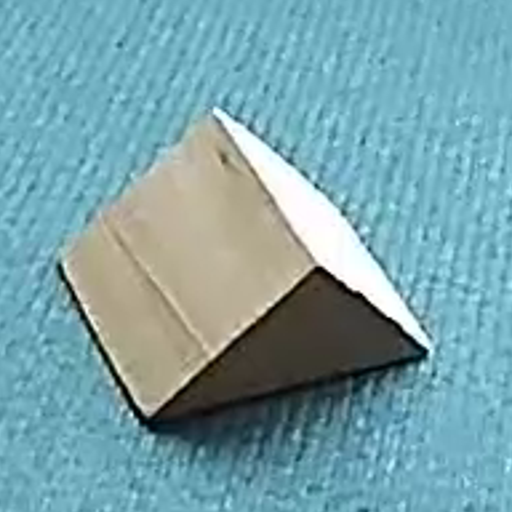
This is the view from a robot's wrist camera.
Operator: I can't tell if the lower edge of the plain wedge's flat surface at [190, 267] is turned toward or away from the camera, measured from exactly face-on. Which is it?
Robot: toward the camera
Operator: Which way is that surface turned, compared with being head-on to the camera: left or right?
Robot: left
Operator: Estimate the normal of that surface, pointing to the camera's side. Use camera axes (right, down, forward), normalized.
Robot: [-0.55, -0.40, -0.74]
